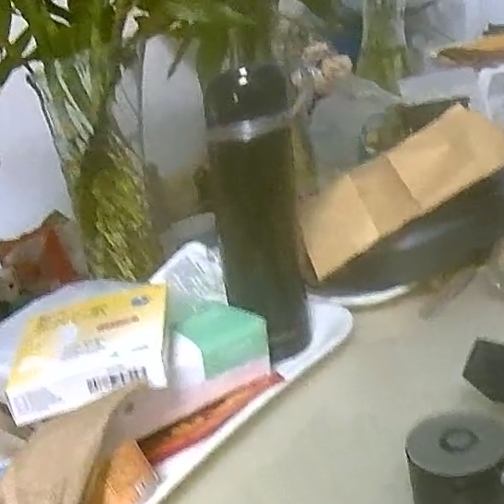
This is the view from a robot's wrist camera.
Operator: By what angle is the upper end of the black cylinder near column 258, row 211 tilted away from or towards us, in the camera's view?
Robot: 14 degrees towards
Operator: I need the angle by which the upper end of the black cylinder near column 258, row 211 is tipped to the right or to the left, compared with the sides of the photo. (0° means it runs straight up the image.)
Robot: 9 degrees left
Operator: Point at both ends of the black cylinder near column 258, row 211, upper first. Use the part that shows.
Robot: column 240, row 66 and column 285, row 358
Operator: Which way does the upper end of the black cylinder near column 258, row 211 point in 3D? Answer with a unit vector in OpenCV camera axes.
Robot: [-0.22, -0.94, -0.28]
